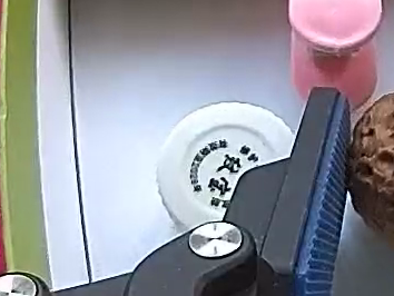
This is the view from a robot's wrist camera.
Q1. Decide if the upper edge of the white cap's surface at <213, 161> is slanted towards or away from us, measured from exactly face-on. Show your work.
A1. Normal (right, down, forward): (-0.18, -0.35, -0.92)
Result: Away

